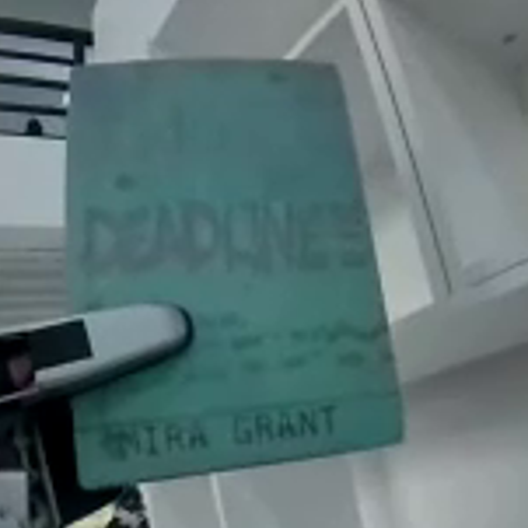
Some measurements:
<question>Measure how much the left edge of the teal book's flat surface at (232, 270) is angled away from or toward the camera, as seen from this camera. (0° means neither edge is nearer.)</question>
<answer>1 degree toward.</answer>
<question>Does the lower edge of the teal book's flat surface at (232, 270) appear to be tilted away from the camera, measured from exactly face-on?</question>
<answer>No.</answer>
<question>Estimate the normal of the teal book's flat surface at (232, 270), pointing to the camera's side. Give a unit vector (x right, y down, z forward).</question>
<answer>(0.08, -0.40, -0.91)</answer>
